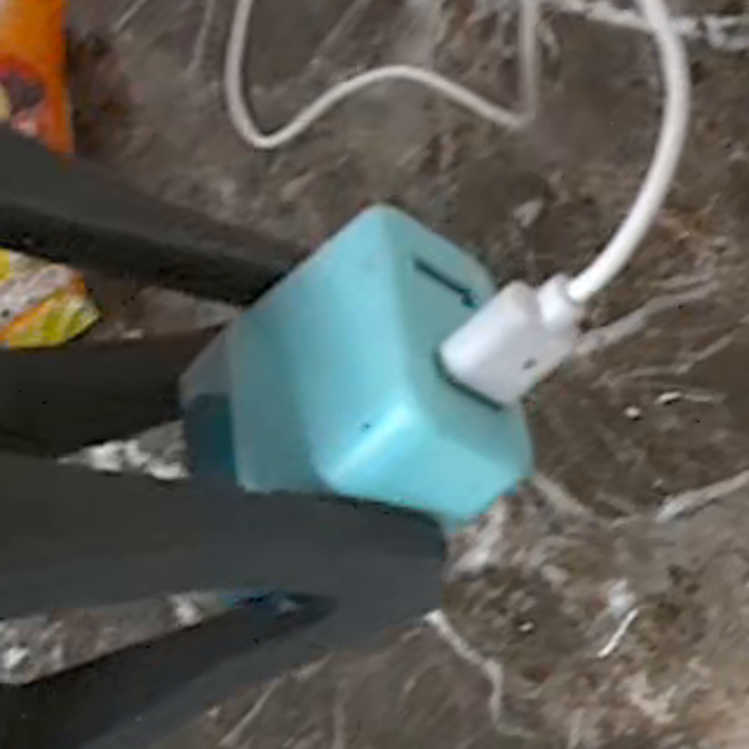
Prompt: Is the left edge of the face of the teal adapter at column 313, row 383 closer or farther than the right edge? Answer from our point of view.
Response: Farther

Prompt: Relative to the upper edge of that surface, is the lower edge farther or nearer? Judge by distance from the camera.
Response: Nearer

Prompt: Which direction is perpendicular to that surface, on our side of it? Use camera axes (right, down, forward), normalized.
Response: (-0.71, -0.37, -0.60)

